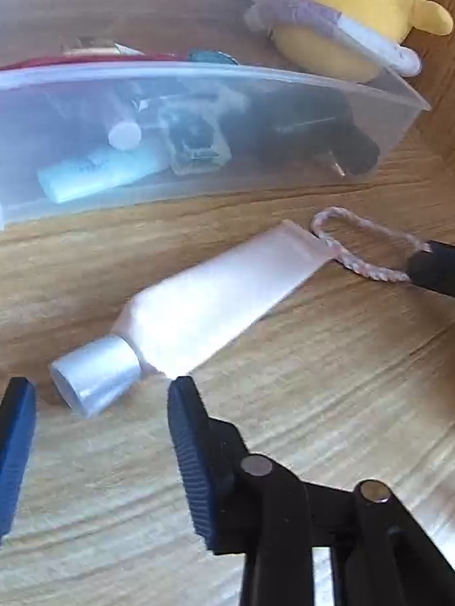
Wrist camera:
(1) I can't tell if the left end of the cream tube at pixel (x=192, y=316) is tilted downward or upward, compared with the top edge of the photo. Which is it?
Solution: down
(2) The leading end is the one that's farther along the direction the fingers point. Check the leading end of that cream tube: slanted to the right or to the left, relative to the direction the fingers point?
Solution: right
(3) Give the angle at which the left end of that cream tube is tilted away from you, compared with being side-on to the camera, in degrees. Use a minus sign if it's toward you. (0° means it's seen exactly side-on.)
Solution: -42
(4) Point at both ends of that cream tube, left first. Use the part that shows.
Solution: (x=60, y=395) and (x=320, y=231)
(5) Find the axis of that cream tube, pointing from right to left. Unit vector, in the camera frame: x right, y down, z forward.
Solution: x=-0.63, y=0.41, z=-0.66
